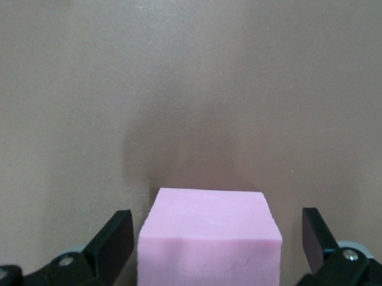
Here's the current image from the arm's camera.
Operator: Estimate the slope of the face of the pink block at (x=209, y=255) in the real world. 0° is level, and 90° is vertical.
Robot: 3°.
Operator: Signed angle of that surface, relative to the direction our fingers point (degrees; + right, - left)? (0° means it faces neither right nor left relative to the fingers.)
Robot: 5
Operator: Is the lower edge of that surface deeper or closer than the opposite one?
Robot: Deeper.
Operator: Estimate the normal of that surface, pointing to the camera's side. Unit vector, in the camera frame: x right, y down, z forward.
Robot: x=-0.06, y=0.12, z=-0.99
